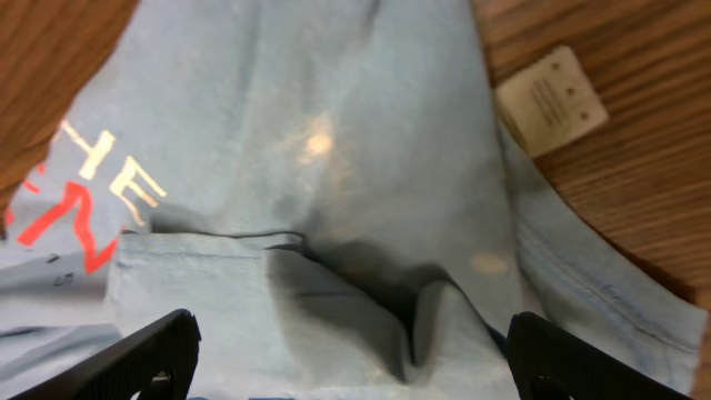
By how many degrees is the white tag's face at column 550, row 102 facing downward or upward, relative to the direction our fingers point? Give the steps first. Normal (right, down, forward): [-0.27, 0.37, -0.89]
Fingers: [0.00, -0.42, 0.91]
Result: 2° up
